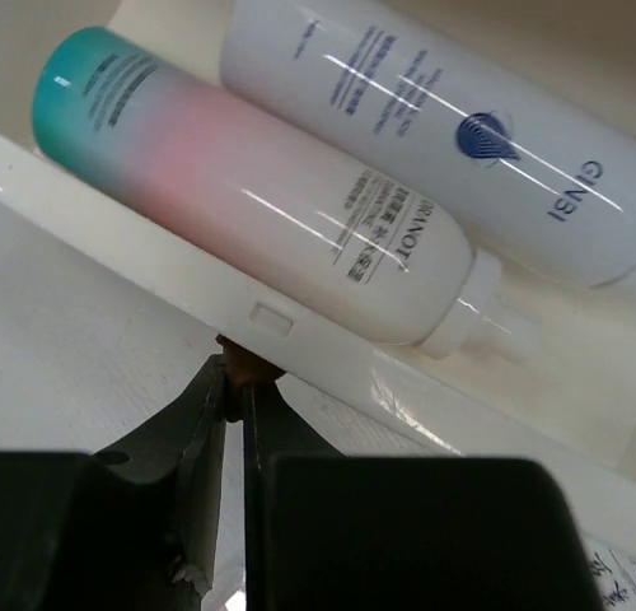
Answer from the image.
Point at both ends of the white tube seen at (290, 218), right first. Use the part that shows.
(526, 360) and (44, 72)
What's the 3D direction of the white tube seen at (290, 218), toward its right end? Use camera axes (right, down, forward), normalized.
x=0.85, y=0.52, z=0.03
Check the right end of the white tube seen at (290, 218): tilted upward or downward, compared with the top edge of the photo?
Downward.
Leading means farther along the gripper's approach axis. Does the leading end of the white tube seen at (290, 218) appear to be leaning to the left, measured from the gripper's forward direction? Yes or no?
Yes.
